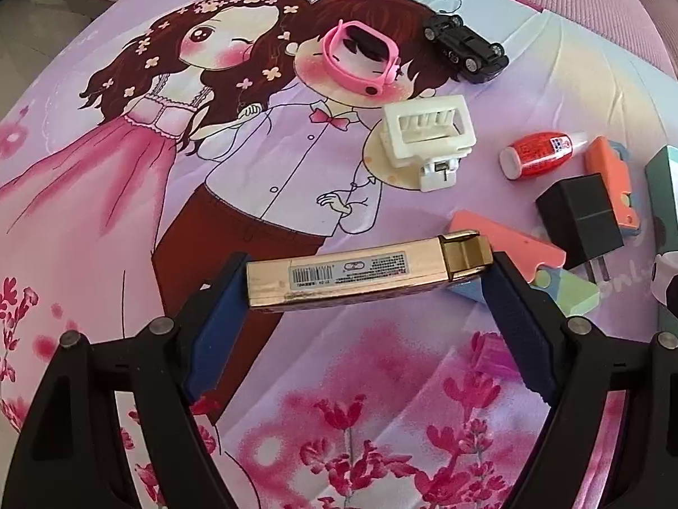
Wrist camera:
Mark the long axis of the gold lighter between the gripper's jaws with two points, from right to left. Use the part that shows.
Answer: <491, 249> and <247, 291>
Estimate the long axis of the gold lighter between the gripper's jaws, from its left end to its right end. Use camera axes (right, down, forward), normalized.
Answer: (0.99, -0.16, -0.01)
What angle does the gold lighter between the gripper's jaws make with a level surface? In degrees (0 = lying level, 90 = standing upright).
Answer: 4°
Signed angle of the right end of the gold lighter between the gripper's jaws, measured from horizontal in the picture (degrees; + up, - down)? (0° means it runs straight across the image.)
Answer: 10
